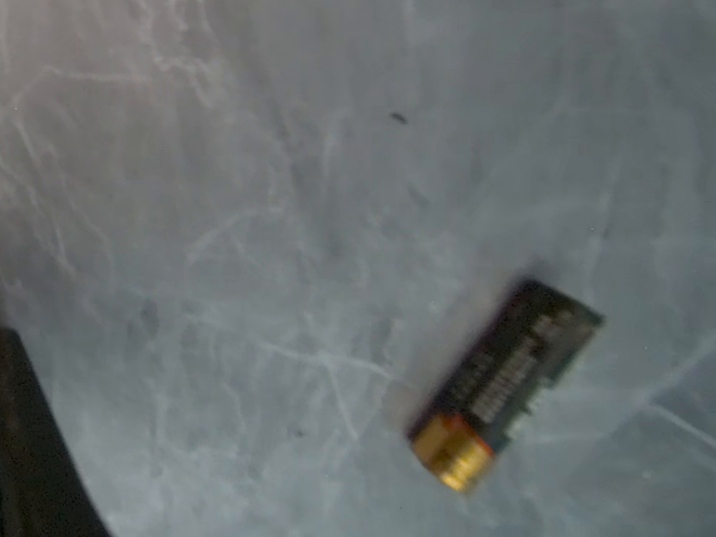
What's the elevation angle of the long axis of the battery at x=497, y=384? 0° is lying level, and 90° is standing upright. 1 degree.
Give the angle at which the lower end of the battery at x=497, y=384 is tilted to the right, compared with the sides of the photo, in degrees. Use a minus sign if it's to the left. -36
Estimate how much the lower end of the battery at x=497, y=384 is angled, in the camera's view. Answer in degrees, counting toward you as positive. -8
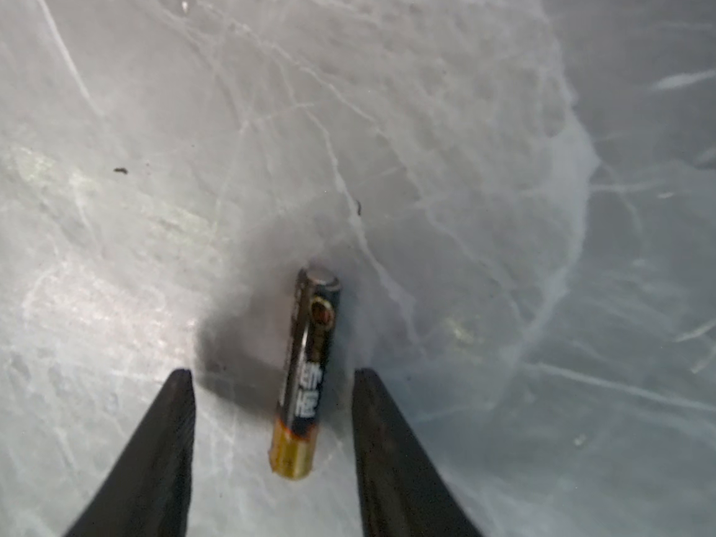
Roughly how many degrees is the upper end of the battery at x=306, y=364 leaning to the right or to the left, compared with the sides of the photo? To the right by 9 degrees.
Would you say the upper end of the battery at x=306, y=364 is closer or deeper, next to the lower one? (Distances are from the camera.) Closer.
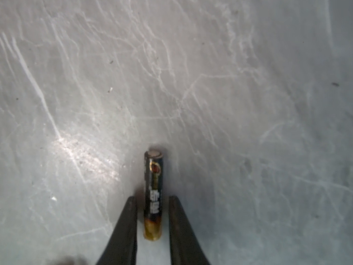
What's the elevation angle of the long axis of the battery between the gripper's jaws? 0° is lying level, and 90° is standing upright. 3 degrees.
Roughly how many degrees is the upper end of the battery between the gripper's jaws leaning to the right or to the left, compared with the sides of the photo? To the right by 1 degree.
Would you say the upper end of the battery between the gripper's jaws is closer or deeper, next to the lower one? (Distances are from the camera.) Closer.
